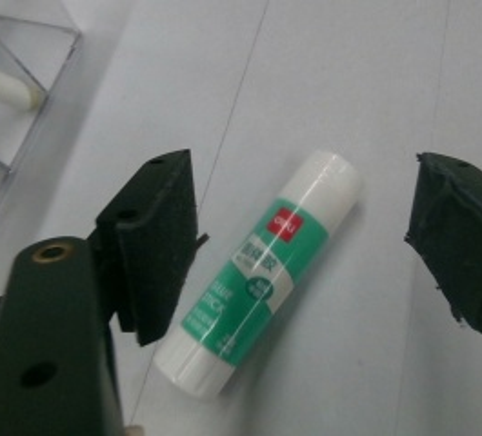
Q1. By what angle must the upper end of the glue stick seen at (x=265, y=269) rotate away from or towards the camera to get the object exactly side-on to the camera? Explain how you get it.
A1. Ends: upper (x=343, y=159); lower (x=181, y=388)
Axis, lower to upper (right, down, forward): (0.59, -0.79, 0.18)
Result: turn it 7° towards the camera

